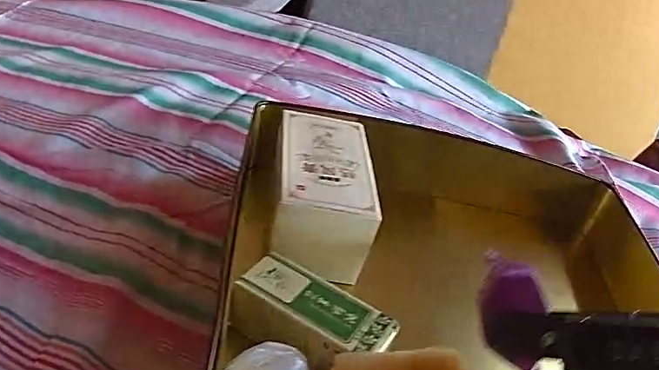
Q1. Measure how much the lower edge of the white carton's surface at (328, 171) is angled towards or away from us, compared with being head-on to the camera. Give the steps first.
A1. Normal (right, down, forward): x=0.23, y=-0.80, z=-0.56
Result: Towards by 56°.

